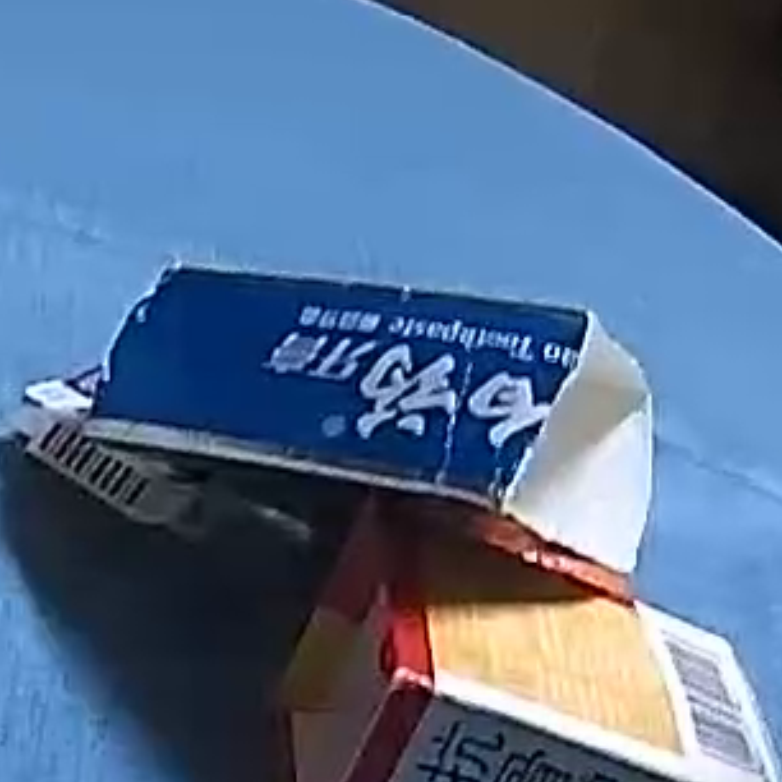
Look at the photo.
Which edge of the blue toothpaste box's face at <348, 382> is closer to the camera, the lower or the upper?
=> Lower
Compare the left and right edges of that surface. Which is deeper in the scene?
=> Left
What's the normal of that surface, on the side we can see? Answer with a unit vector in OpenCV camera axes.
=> (-0.32, -0.69, -0.65)
